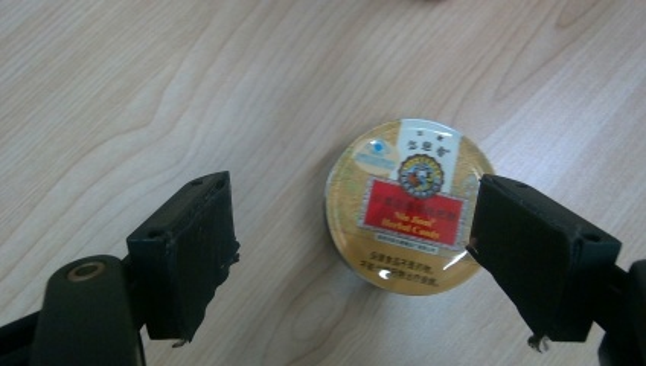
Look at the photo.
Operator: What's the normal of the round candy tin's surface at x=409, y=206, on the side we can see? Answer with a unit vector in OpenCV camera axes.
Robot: x=-0.01, y=-0.13, z=-0.99
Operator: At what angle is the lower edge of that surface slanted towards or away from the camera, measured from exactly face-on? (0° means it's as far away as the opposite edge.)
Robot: Towards by 4 degrees
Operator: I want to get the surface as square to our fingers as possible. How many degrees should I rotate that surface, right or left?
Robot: Turn it right by 1 degree
